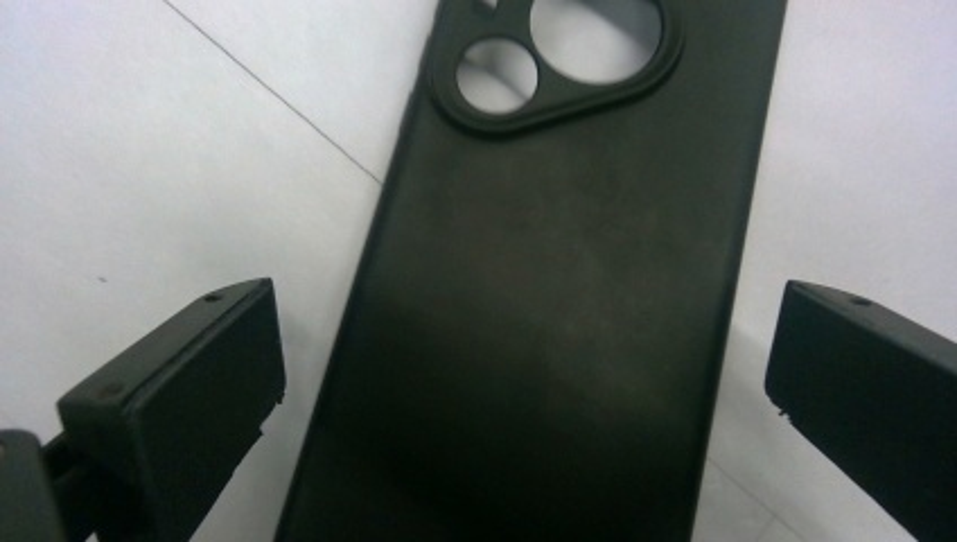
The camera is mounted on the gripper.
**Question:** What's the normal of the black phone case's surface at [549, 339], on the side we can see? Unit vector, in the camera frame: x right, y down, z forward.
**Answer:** (-0.02, -0.10, -1.00)

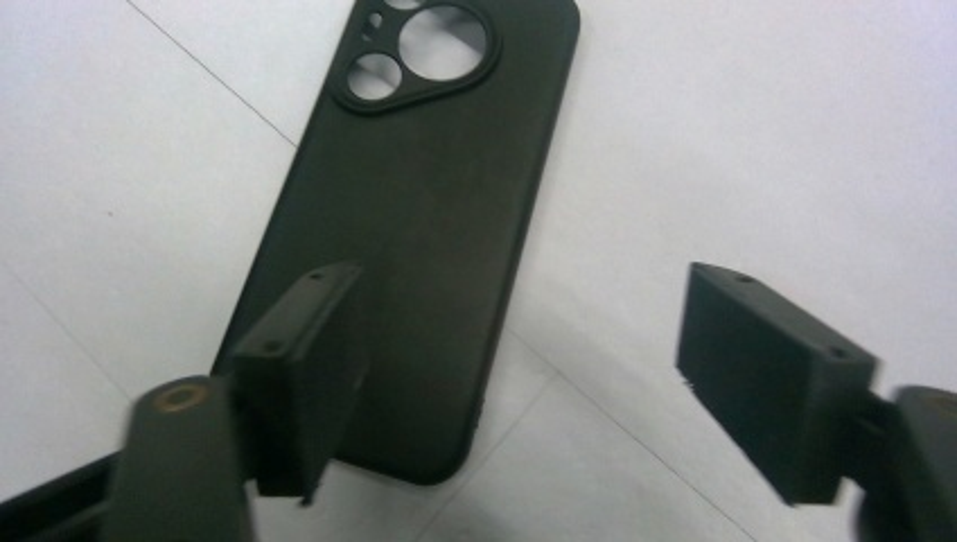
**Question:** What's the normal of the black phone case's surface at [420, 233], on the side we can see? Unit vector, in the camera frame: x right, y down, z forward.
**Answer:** (-0.02, -0.21, -0.98)

